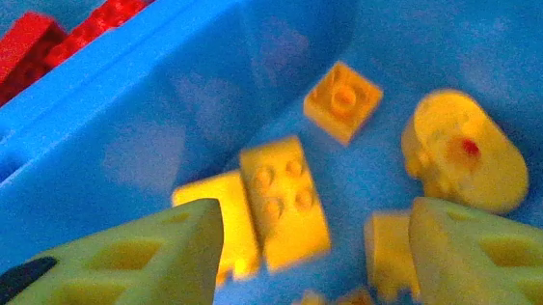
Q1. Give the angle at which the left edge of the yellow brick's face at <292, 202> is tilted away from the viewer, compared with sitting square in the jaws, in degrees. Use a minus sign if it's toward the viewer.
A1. -4

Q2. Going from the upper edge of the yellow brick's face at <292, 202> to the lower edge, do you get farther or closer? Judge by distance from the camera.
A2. Closer

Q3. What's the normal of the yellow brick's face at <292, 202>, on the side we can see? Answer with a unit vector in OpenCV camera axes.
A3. (-0.03, -0.29, -0.96)

